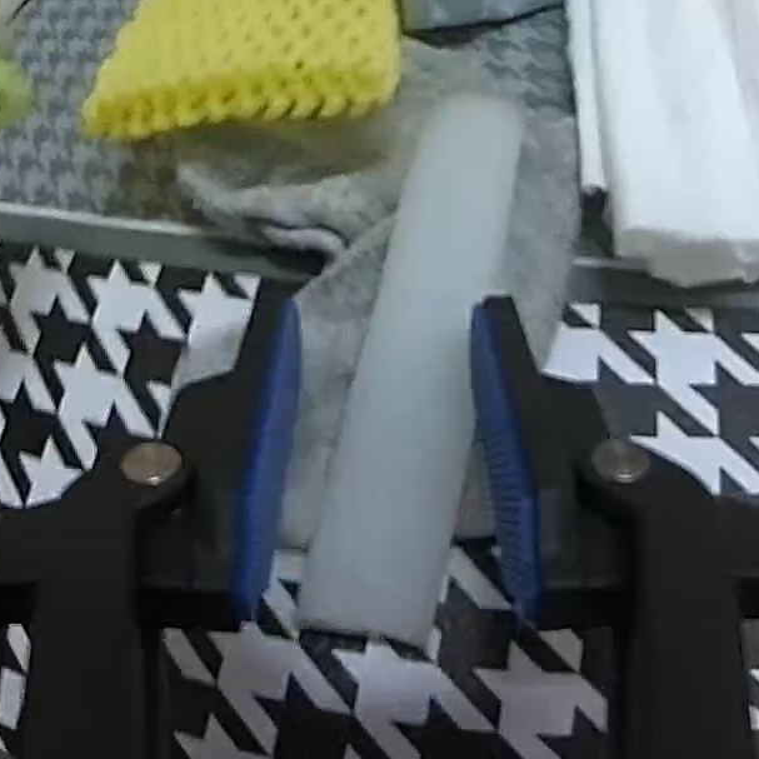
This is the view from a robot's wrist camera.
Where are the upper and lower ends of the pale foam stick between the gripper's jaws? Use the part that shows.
[474, 94] and [358, 639]

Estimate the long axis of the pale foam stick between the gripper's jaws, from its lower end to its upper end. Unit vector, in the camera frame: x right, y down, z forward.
[0.21, -0.95, 0.22]

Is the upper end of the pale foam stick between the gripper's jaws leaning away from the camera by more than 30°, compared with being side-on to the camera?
nope

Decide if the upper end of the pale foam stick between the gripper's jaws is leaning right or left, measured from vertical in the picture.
right

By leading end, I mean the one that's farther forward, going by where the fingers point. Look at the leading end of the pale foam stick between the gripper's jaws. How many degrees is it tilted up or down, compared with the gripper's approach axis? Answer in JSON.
{"direction": "up", "degrees": 43}

